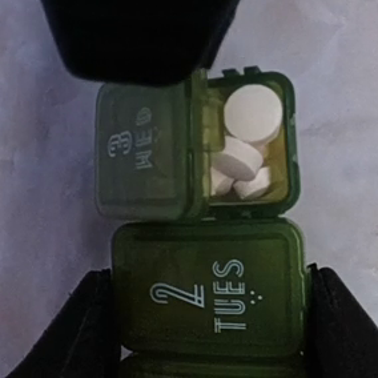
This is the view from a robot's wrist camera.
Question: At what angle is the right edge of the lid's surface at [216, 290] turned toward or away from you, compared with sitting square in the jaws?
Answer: 18° toward me.

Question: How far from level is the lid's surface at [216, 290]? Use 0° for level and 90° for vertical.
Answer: 5°.

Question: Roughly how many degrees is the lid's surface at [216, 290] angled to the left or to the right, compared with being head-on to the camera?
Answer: 18° to the left.

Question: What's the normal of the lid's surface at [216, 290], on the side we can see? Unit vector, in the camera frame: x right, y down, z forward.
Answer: x=-0.35, y=-0.02, z=-0.94

